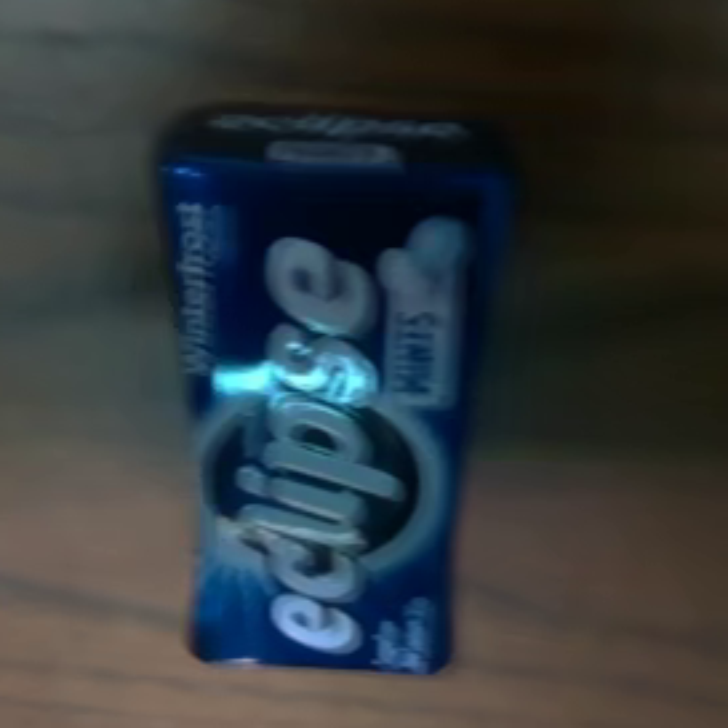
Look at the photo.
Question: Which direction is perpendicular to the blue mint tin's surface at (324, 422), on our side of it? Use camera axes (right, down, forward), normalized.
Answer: [-0.05, 0.52, -0.85]

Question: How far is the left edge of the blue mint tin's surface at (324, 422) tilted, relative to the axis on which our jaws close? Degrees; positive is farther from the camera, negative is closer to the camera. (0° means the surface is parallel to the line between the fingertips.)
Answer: 0

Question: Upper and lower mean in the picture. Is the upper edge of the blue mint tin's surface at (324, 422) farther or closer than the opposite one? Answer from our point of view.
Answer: Closer

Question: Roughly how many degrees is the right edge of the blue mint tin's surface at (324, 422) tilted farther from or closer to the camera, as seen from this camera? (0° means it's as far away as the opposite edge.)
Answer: Closer by 6 degrees

